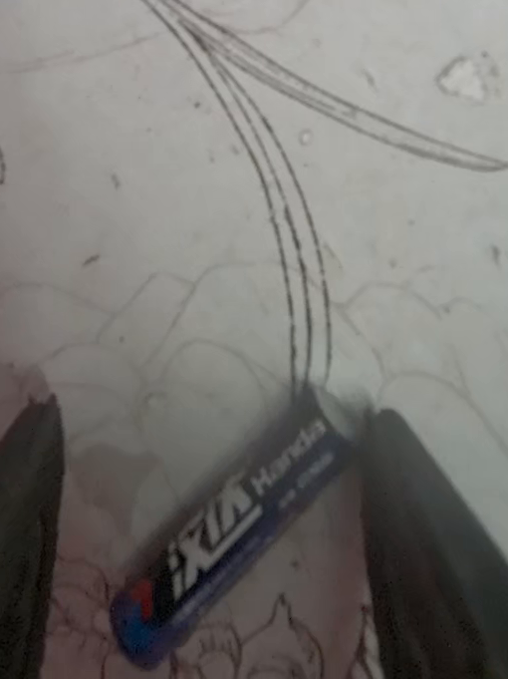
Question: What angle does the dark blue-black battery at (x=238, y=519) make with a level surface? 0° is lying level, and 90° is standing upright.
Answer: 6 deg.

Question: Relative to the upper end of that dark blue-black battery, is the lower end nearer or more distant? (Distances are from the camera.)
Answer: More distant.

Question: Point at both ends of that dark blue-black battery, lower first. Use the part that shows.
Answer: (x=119, y=645) and (x=342, y=408)

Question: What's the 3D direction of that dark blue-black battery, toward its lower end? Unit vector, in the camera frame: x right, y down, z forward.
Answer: (-0.72, 0.67, 0.19)

